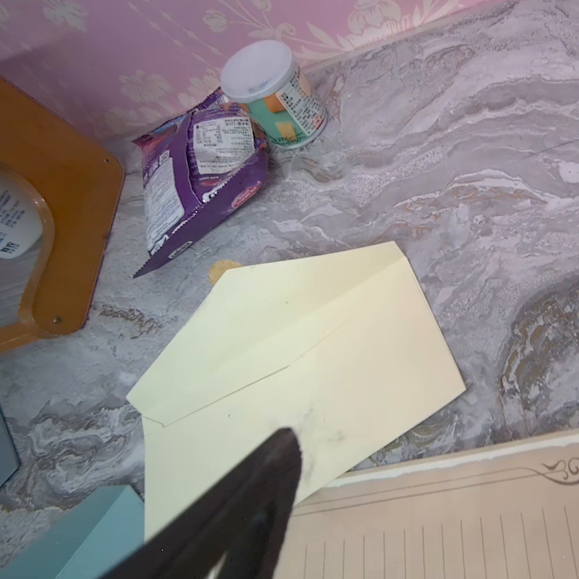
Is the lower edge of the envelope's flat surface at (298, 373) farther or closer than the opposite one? Closer.
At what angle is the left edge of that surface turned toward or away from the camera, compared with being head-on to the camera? 33° away.
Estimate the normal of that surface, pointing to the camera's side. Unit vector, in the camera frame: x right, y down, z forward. [-0.54, -0.36, -0.76]
